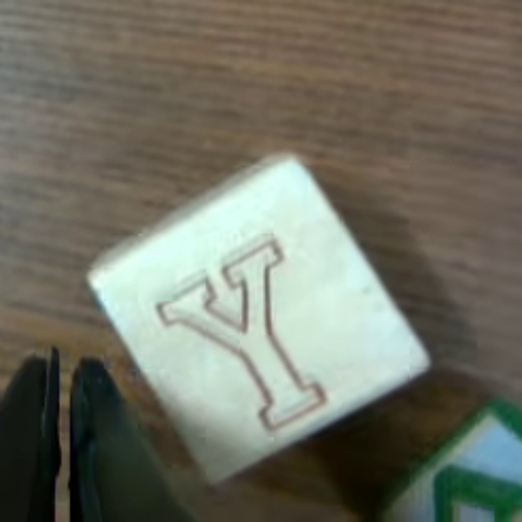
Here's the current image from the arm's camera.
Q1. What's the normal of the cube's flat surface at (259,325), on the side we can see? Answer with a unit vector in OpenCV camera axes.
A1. [0.08, 0.11, -0.99]

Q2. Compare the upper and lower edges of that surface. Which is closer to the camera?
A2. the upper edge

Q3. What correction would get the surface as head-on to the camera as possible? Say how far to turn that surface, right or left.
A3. turn it 4 degrees left

